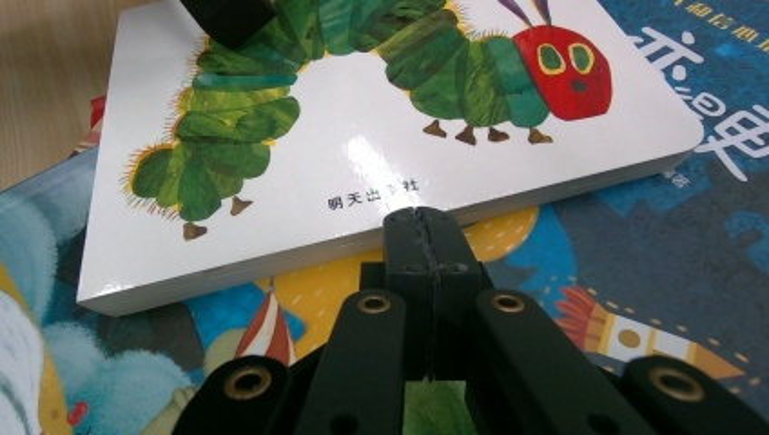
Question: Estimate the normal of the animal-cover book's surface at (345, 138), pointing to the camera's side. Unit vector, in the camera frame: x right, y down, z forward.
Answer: [-0.08, -0.46, -0.89]

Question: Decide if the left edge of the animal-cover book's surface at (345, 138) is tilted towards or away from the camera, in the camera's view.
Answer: away

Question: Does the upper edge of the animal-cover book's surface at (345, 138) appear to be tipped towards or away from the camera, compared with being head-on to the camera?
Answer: away

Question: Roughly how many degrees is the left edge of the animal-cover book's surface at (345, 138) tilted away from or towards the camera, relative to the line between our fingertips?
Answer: away by 5°

